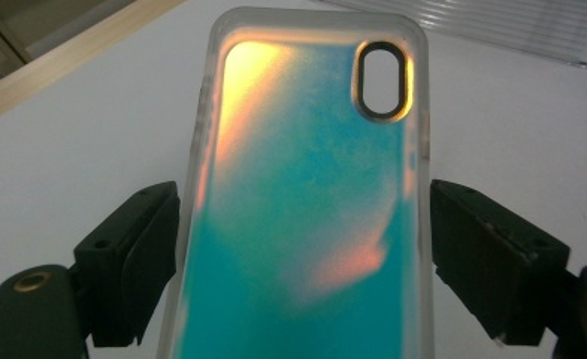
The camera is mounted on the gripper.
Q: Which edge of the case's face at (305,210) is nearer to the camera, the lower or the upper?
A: The lower edge.
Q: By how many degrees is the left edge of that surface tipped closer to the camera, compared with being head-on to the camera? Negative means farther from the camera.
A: 3
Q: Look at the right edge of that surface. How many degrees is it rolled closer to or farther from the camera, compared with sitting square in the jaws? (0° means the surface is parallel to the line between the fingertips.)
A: 3 degrees closer to the camera.
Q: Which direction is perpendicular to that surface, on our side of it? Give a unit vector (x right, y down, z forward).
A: (0.02, -0.24, -0.97)
